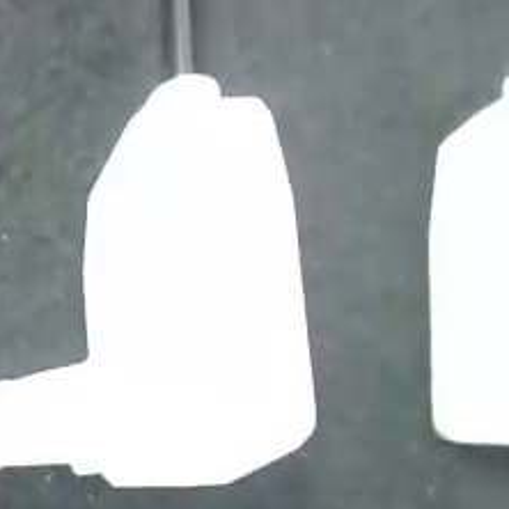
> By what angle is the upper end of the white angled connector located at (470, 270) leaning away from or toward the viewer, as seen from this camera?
18° away from the viewer
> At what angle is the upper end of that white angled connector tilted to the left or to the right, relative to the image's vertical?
2° to the right
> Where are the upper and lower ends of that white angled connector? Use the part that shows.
(474, 88) and (464, 444)
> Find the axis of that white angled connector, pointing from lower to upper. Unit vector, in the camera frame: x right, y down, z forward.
[0.00, -0.94, 0.33]
